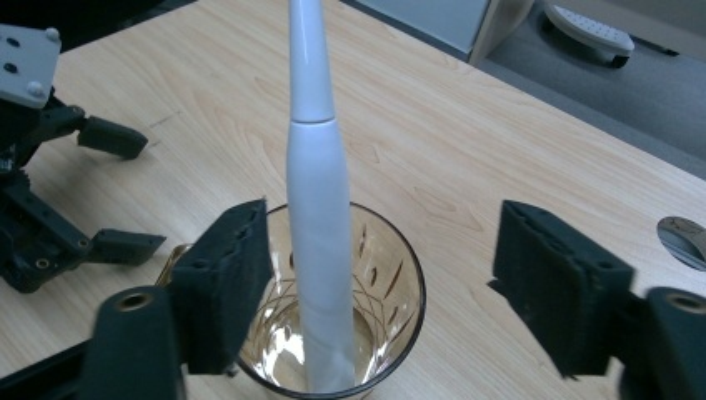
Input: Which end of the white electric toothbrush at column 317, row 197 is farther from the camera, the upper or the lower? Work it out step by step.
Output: Ends: upper column 301, row 0; lower column 334, row 391
Axis, lower to upper (right, down, forward): (-0.04, -0.93, -0.37)
Result: lower
